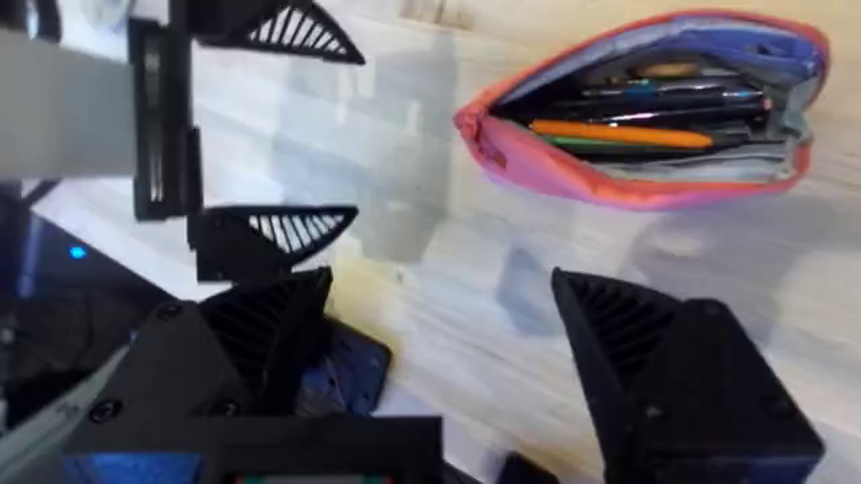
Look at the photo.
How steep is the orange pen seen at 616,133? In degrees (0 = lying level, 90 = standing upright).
2°
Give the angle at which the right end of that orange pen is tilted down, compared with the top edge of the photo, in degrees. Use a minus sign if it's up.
5
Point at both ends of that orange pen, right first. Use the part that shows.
712,142 and 530,126
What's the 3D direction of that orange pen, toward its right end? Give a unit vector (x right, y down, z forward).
x=0.90, y=0.18, z=-0.39
